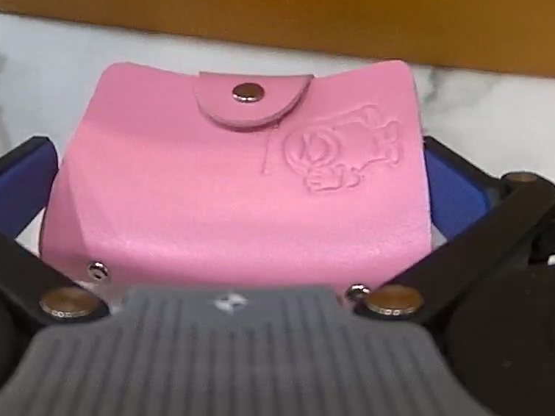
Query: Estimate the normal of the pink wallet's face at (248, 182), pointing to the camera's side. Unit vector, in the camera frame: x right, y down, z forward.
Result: [-0.03, -0.48, -0.88]
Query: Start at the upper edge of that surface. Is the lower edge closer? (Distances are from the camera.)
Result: yes
